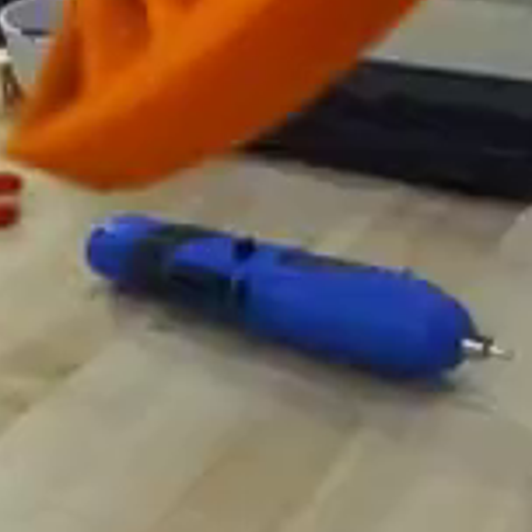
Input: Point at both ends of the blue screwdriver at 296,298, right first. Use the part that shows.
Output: 508,358 and 89,239
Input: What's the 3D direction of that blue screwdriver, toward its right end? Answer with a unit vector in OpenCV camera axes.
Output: [0.83, 0.23, -0.50]
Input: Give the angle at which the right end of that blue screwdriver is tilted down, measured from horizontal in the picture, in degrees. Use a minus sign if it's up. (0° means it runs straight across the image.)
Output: 16
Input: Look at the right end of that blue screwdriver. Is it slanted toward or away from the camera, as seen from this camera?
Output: Toward.
